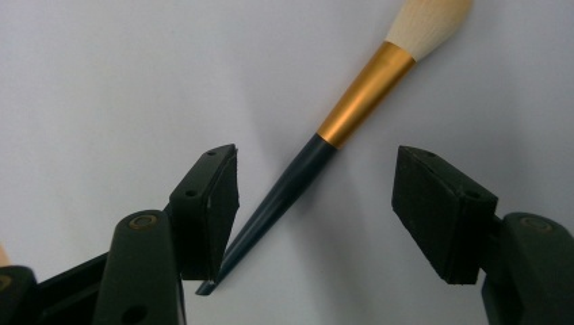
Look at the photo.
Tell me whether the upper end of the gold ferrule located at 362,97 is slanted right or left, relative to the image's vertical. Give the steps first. Ends: upper 402,49; lower 326,140
Result: right
